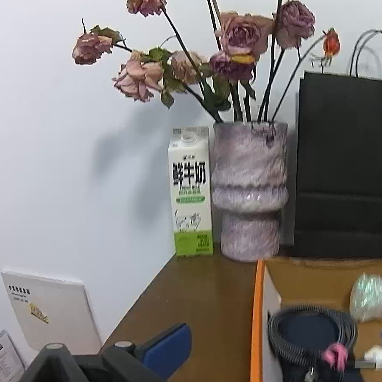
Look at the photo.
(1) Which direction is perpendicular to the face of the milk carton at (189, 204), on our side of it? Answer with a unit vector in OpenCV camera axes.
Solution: [-0.10, 0.20, -0.98]
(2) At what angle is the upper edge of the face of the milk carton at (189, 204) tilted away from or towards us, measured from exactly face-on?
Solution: Towards us by 14°.
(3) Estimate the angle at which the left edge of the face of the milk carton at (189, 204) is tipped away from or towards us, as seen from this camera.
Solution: Away from us by 6°.
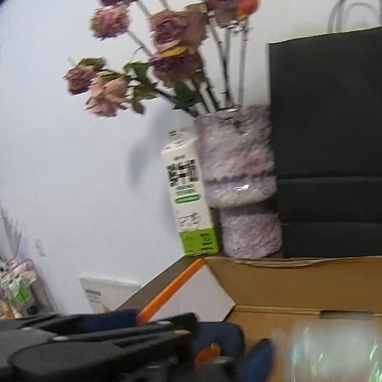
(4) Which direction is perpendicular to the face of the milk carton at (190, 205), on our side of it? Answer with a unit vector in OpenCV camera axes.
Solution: [-0.43, 0.22, -0.88]
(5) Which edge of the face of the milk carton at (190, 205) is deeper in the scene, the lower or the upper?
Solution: The lower edge.
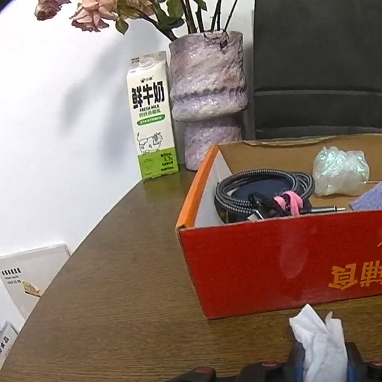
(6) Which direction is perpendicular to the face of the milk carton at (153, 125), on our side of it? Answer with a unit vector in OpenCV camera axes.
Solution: [0.00, 0.30, -0.95]
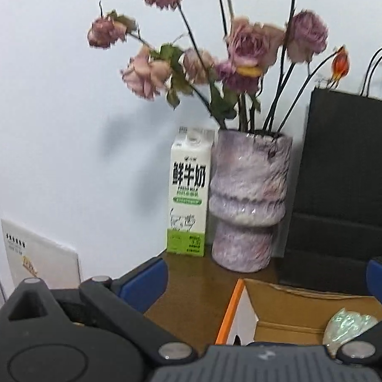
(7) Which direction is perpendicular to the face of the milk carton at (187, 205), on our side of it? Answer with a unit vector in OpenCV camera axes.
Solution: [-0.17, 0.25, -0.95]
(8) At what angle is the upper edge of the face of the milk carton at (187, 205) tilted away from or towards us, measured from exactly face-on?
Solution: Towards us by 17°.
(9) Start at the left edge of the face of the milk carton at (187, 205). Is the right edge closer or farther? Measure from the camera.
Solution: Closer.
